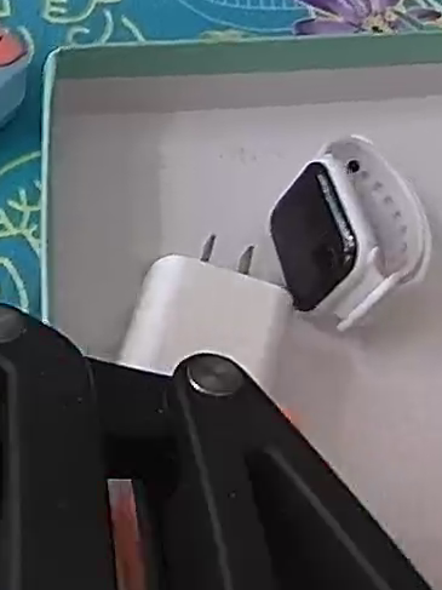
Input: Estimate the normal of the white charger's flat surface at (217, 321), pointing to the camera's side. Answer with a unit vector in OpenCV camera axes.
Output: (0.30, -0.40, -0.87)
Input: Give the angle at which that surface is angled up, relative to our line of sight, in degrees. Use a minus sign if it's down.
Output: 23
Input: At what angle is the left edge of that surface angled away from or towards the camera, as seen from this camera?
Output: 19° towards the camera
